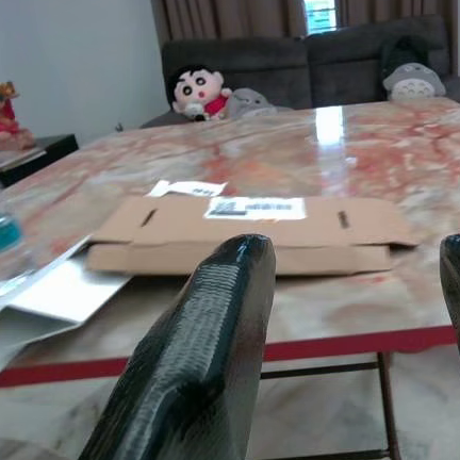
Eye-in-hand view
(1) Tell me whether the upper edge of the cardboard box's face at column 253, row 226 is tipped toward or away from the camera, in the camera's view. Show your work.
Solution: Normal (right, down, forward): x=-0.02, y=-0.90, z=-0.43
Result: Away
